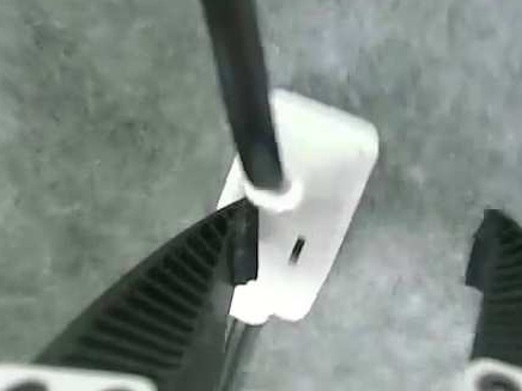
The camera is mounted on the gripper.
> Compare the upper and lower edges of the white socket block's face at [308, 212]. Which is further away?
Lower.
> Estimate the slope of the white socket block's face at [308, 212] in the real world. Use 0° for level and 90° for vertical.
2 degrees.
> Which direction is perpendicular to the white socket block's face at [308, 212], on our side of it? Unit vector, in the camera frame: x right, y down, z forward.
[-0.05, 0.47, -0.88]
